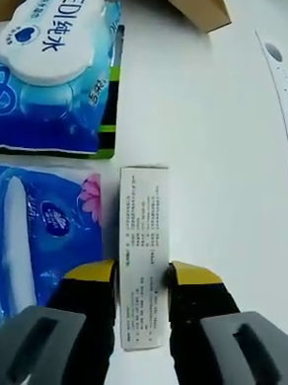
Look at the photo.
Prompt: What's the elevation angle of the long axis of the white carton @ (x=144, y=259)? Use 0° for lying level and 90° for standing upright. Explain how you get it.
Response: Ends: upper (x=147, y=167); lower (x=141, y=350)
Axis, lower to upper (right, down, forward): [0.03, -1.00, -0.03]
Up: [0.24, -0.05, -0.97]
Result: 5°

